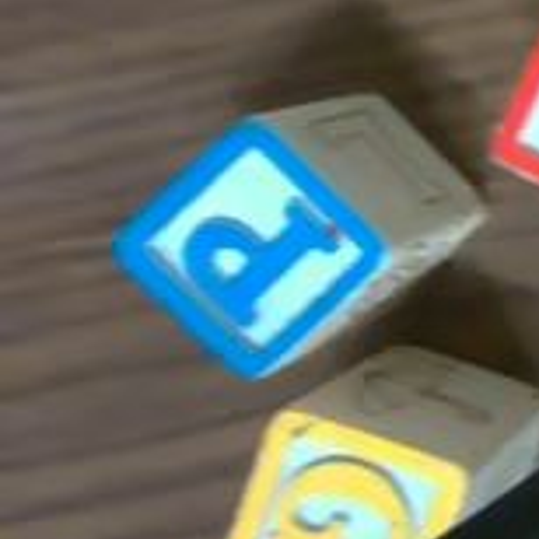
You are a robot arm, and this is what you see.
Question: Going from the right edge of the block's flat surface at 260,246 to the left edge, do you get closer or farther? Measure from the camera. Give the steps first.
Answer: Normal (right, down, forward): (-0.54, 0.23, -0.81)
Result: Farther.

